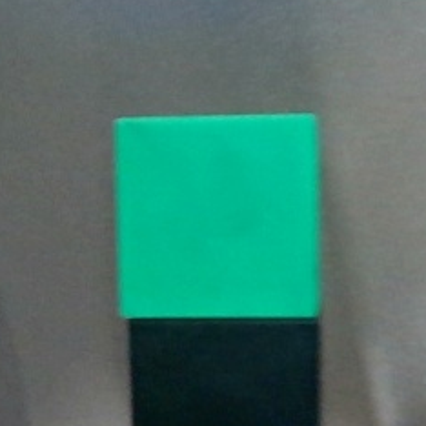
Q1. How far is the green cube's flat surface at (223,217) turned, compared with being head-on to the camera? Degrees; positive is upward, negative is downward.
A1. 4

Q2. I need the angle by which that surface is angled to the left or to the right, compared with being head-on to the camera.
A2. left by 9 degrees

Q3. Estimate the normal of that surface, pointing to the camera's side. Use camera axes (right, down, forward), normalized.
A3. [-0.18, -0.07, -0.98]

